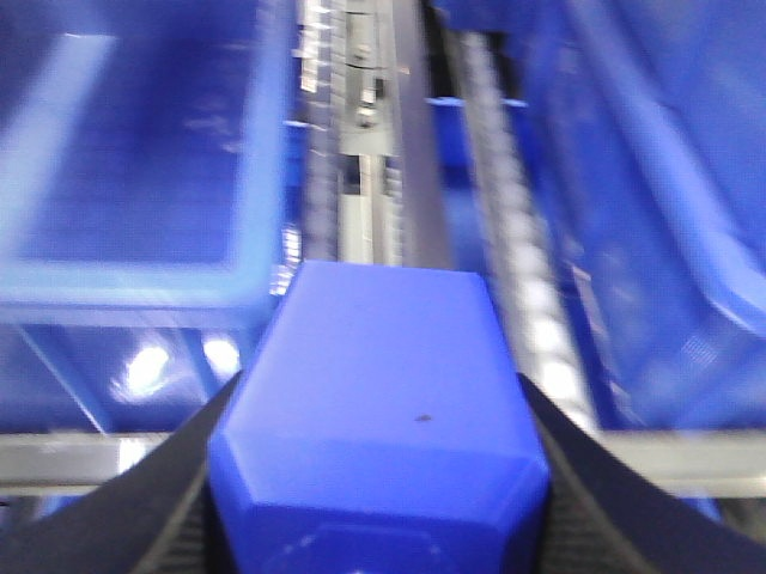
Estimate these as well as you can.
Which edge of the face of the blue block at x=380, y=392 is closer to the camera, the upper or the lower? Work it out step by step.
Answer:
Normal (right, down, forward): (0.04, -0.89, -0.44)
Result: lower
